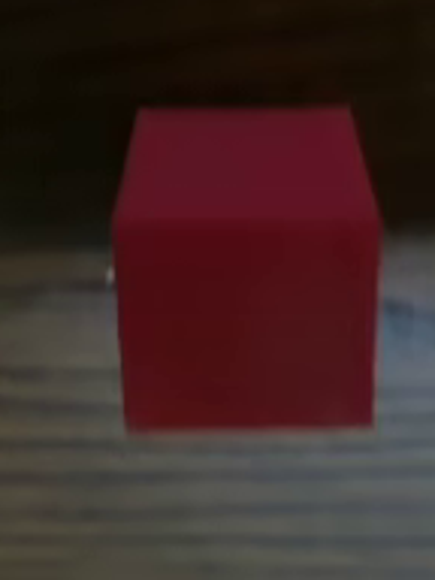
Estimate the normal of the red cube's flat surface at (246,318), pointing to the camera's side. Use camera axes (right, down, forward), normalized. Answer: (-0.01, 0.46, -0.89)
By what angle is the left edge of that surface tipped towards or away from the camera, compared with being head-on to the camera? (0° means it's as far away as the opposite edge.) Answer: 1° towards
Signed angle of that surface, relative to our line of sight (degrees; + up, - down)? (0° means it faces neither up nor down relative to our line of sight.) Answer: -29
